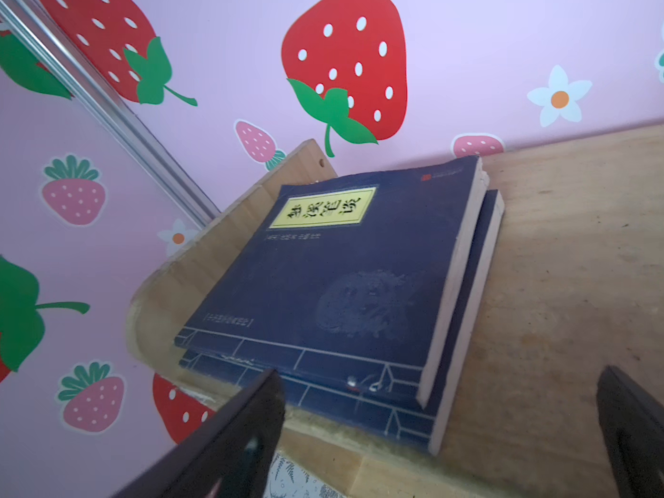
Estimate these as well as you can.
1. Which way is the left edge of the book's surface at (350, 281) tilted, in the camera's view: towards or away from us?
Away
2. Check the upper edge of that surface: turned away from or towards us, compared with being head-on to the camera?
Away
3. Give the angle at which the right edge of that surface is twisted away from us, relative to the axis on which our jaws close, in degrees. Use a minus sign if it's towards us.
-23
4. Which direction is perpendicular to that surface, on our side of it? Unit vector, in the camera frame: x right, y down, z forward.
(-0.59, -0.61, -0.54)
